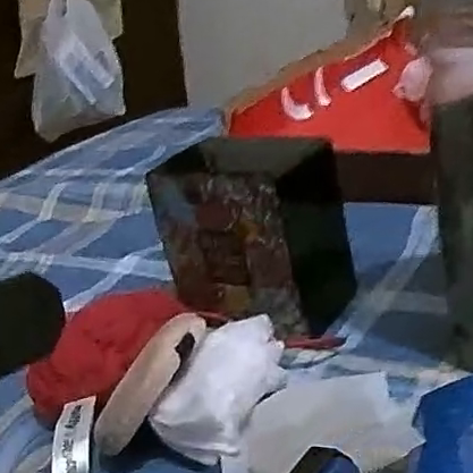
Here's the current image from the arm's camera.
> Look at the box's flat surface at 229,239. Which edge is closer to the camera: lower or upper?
the upper edge
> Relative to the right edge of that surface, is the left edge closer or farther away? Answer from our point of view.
farther away
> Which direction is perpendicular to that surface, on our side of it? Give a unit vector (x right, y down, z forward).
x=-0.60, y=0.42, z=-0.69
